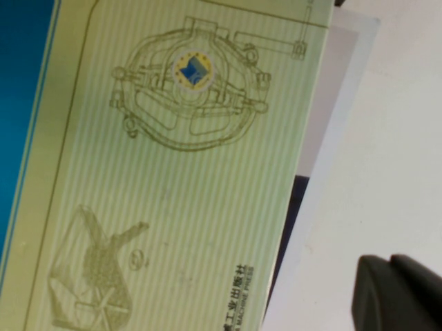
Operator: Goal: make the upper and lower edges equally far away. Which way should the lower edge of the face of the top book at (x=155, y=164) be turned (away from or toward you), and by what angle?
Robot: 0 degrees
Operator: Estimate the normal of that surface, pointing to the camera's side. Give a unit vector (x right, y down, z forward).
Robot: (0.00, 0.00, -1.00)
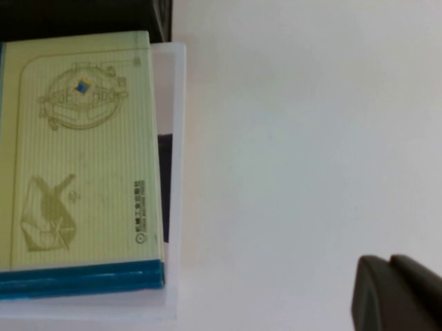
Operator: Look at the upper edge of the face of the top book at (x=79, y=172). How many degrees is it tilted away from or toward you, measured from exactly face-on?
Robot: away by 17 degrees
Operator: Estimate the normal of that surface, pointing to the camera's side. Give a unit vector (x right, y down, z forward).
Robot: (-0.02, -0.30, -0.95)
